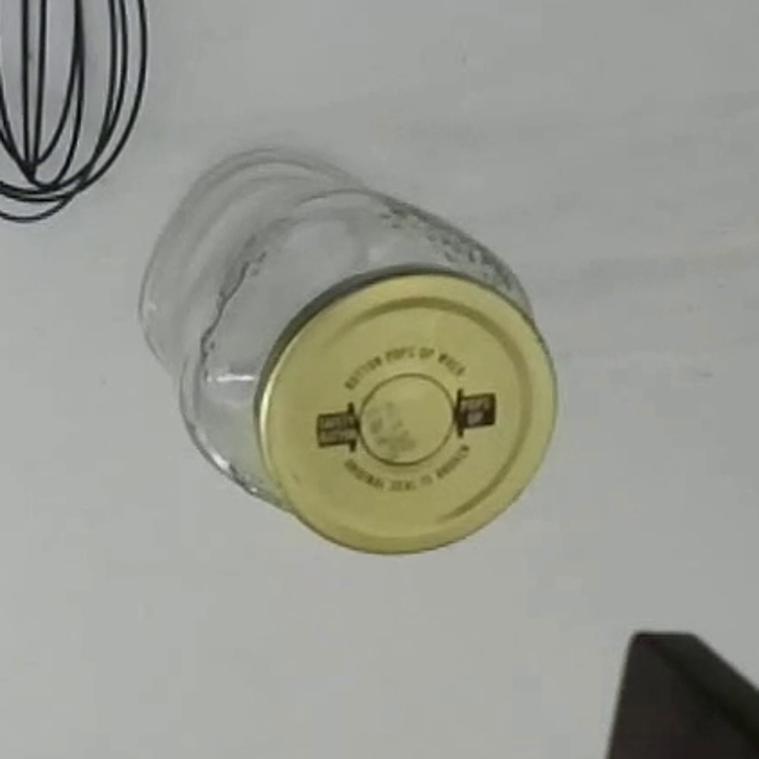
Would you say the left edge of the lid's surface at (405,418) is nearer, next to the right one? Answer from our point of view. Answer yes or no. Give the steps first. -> Normal (right, down, forward): [0.23, 0.20, -0.95]
Result: Yes.
